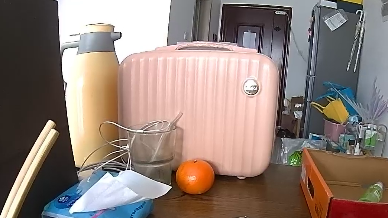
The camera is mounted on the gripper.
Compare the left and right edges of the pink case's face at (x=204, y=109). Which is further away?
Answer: left
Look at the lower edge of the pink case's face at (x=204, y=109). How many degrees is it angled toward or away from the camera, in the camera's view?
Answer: away by 9 deg
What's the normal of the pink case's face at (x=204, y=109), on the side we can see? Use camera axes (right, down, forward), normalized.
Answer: (-0.23, 0.14, -0.96)
